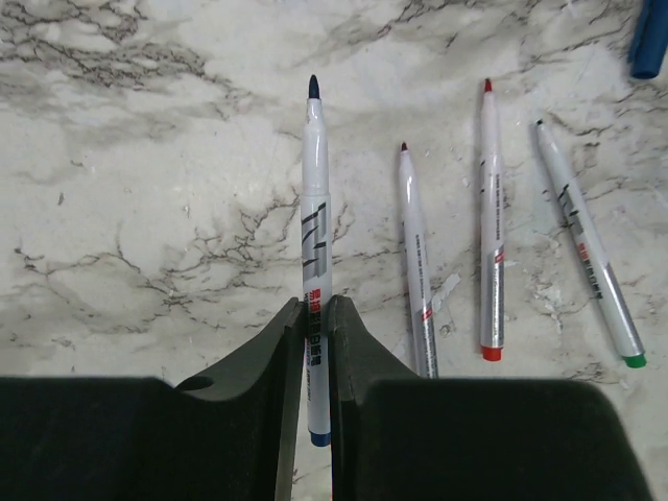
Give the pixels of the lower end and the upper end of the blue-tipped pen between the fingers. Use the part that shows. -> (318, 446) and (313, 75)
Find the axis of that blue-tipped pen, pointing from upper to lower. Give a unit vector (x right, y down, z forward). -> x=0.01, y=0.99, z=0.13
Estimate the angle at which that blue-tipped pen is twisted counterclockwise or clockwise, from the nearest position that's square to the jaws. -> 0 deg.
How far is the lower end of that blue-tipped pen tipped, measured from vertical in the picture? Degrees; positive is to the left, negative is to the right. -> -1
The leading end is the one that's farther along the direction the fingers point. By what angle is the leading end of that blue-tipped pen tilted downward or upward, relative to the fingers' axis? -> Up by 48 deg.
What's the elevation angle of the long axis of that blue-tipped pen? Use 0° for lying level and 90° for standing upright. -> 2 deg.
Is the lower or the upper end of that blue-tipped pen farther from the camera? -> Lower.
